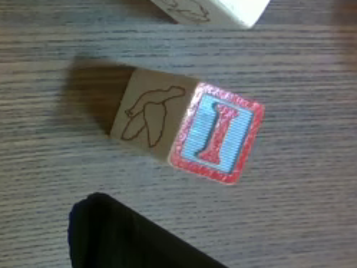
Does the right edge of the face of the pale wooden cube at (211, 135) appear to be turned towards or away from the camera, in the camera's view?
away
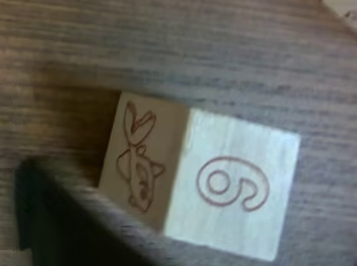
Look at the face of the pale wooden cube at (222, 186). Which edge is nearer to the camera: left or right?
left
